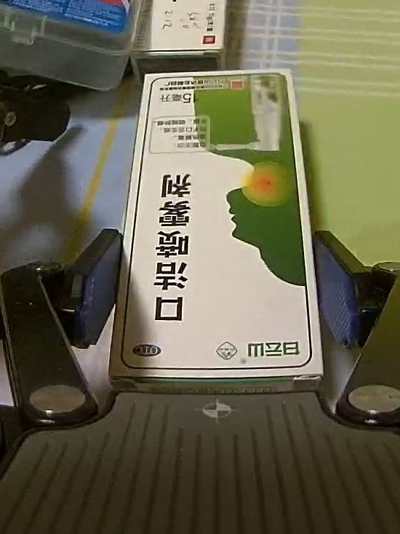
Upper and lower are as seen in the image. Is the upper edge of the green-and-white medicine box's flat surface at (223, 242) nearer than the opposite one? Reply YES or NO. NO
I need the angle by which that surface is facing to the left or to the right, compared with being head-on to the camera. 0°
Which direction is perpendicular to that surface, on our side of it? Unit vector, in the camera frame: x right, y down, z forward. [-0.04, -0.43, -0.90]
